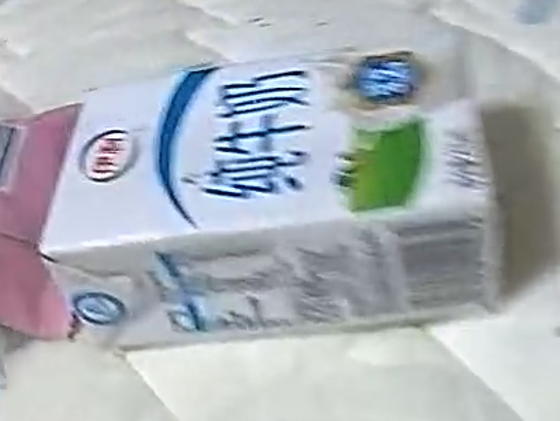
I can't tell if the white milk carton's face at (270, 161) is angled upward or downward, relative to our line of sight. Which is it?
upward
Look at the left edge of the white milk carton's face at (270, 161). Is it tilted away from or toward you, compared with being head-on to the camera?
away from me
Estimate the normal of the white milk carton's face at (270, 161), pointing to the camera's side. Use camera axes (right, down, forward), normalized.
(-0.23, -0.68, -0.70)
